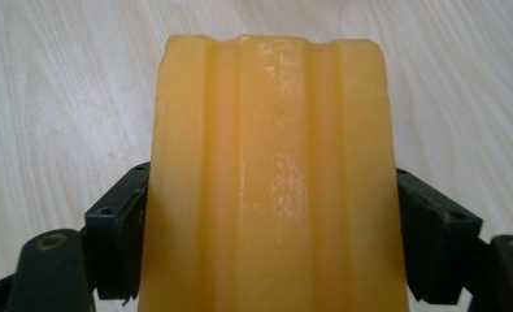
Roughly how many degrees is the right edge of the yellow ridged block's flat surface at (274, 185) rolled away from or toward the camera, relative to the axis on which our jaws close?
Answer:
0 degrees
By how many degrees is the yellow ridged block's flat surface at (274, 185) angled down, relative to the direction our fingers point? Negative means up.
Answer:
-30
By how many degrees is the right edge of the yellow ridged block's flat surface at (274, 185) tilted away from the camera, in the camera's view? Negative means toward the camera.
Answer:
8
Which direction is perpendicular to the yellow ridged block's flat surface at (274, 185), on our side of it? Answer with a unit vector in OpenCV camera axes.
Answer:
(0.07, -0.20, -0.98)
